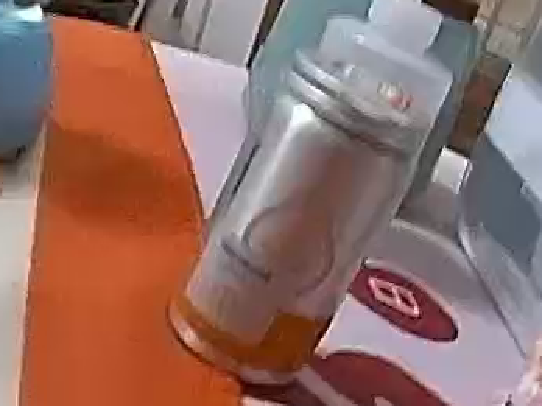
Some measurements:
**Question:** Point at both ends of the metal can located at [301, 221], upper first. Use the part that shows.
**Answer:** [377, 76] and [222, 368]

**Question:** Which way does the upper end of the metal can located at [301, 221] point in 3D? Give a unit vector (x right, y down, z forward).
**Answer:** (0.44, -0.85, -0.30)

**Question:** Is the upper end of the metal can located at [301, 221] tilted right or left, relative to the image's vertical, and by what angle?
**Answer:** right by 28 degrees

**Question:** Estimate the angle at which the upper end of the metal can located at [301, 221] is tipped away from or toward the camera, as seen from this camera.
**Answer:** toward by 18 degrees

